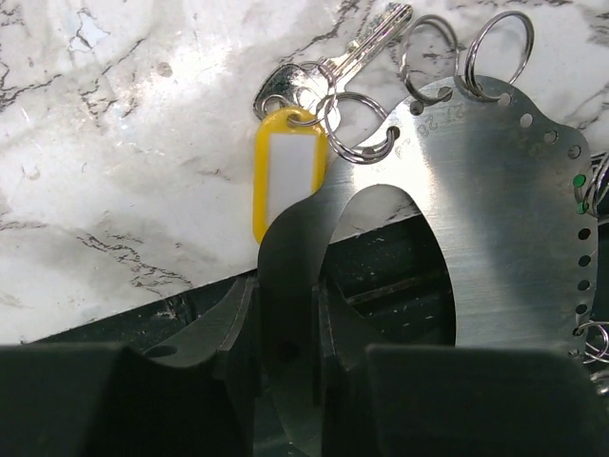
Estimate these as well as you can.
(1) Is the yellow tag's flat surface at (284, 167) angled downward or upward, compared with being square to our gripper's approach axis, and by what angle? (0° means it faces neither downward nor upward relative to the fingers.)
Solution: 30 deg up.
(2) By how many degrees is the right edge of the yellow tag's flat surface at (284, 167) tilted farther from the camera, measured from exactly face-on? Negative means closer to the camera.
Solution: -4
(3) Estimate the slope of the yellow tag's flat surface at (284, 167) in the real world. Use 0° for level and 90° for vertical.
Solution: 1 deg.
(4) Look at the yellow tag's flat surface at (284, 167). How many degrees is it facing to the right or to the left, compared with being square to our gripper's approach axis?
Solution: 1 deg left.
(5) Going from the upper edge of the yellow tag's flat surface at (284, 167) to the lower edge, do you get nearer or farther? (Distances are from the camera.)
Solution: Farther.
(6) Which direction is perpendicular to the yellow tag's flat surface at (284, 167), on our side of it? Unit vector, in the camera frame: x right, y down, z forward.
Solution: x=-0.02, y=0.33, z=-0.95
